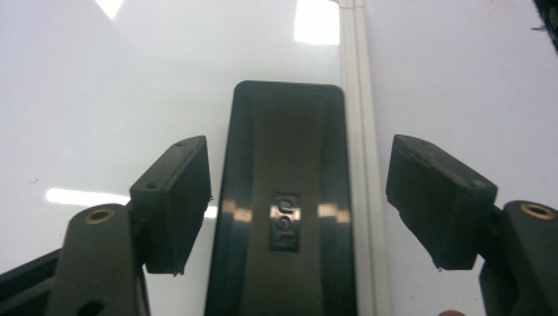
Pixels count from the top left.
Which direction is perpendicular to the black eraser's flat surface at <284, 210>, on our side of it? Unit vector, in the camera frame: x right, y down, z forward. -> x=0.02, y=-0.42, z=-0.91
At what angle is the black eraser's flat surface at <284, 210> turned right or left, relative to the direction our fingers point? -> Right by 1°
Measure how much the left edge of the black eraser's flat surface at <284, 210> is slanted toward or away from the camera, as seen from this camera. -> Toward the camera by 2°
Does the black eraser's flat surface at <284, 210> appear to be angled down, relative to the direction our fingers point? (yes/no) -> No
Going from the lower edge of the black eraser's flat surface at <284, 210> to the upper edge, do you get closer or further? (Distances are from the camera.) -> Further
